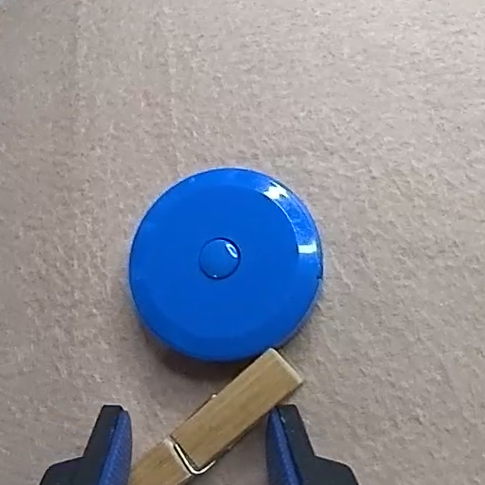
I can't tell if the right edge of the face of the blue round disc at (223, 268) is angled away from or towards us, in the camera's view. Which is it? towards us
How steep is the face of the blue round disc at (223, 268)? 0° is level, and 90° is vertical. 2°
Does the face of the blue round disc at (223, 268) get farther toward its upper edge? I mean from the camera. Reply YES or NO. YES
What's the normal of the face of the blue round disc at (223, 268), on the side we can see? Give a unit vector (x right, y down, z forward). [-0.16, -0.25, -0.96]
